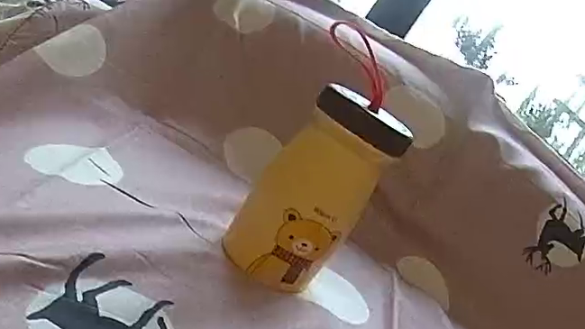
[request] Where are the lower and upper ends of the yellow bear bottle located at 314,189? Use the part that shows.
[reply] 255,279 and 372,102
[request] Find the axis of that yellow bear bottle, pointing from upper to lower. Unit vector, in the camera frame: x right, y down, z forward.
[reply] [-0.51, 0.84, 0.18]
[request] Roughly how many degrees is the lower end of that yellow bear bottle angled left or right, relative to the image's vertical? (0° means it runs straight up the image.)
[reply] 34° left
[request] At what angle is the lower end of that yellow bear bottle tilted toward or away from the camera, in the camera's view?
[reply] 12° away
